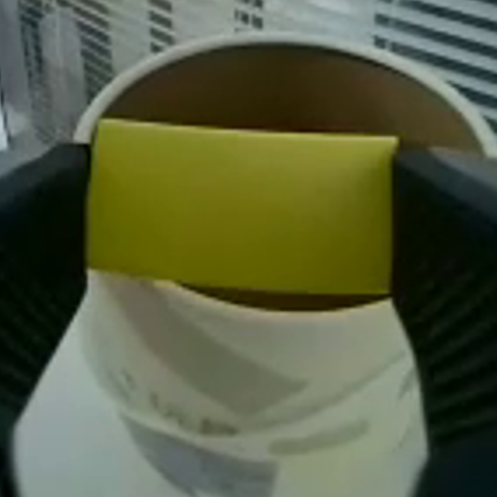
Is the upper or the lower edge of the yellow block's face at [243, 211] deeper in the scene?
the lower edge
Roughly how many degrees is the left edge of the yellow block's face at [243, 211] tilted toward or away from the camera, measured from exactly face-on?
away from the camera by 2 degrees
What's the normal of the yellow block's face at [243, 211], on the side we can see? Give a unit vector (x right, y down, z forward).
[-0.03, 0.28, -0.96]
